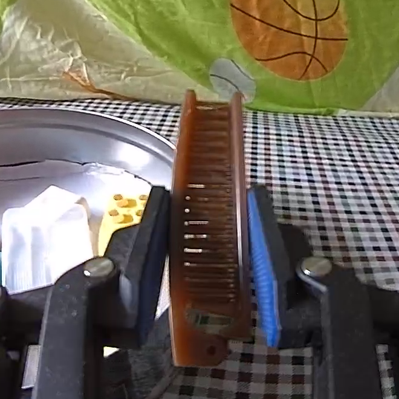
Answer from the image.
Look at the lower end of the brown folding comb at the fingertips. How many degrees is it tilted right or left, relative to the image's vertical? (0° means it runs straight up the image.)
1° left
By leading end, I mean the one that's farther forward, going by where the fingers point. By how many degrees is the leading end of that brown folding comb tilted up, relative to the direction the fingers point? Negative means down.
37
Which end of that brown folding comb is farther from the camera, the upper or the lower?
the upper end
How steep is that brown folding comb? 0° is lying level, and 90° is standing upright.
31°
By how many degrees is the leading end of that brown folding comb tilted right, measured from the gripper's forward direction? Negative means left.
1
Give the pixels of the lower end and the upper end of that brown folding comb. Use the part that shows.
(x=206, y=367) and (x=210, y=91)
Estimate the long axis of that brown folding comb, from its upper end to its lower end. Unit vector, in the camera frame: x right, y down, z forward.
[-0.02, 0.92, -0.39]
